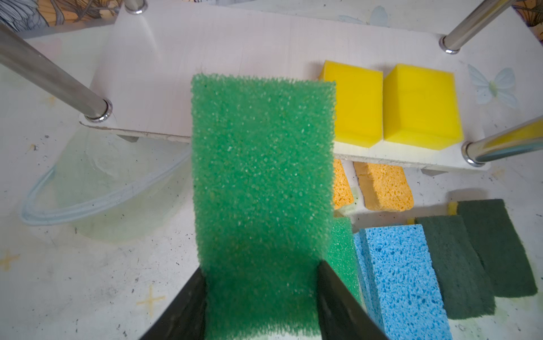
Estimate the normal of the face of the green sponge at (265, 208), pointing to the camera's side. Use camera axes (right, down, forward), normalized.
x=0.18, y=0.00, z=-0.98
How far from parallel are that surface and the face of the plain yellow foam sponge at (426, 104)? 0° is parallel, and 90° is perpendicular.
16 deg
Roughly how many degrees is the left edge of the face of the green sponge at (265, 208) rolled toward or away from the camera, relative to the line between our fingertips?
Toward by 8 deg
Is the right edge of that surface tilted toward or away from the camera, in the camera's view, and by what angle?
Away by 9 deg
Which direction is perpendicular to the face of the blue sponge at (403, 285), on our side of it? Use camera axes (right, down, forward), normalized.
x=0.10, y=-0.25, z=-0.96
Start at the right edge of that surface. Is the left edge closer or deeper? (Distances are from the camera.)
Closer
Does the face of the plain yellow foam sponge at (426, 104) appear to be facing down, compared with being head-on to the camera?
No
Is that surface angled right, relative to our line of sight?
Yes
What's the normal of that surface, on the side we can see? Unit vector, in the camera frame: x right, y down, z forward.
x=0.08, y=-0.25, z=-0.96
